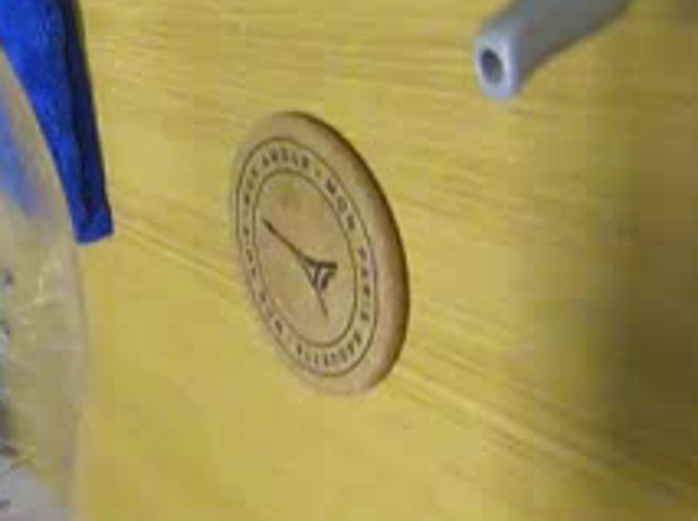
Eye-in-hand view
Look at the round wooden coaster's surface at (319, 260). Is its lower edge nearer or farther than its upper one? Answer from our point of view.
Farther
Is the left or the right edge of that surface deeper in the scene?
Left
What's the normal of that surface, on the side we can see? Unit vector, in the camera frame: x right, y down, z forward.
(-0.80, 0.28, -0.54)
